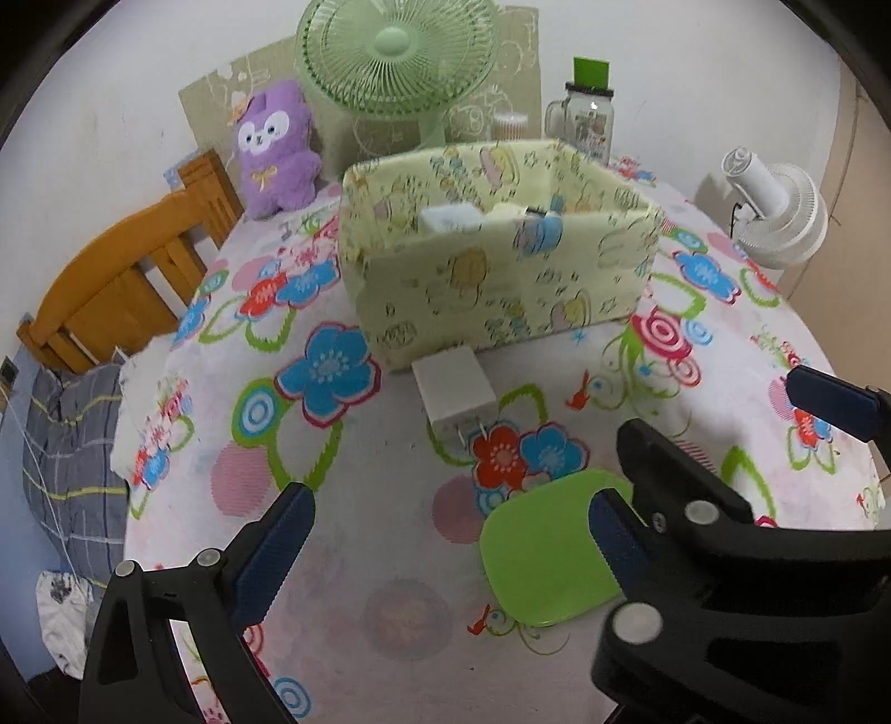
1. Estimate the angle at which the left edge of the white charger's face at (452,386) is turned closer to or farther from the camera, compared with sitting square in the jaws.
6° farther from the camera
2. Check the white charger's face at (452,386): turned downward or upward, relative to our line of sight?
Upward
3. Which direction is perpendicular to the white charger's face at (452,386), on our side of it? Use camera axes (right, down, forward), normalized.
(-0.10, -0.61, -0.79)
